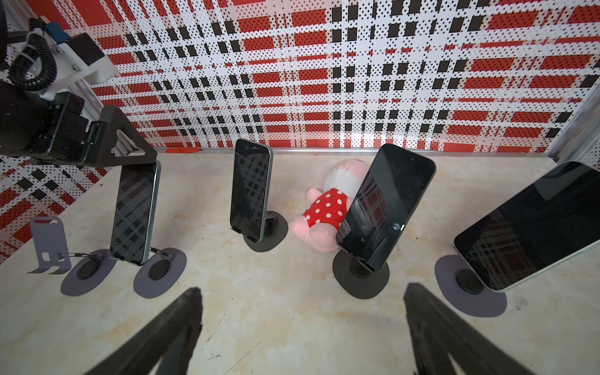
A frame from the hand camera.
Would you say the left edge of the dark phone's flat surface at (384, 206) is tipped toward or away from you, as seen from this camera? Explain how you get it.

Normal (right, down, forward): [-0.58, -0.10, -0.81]
Result: away from me

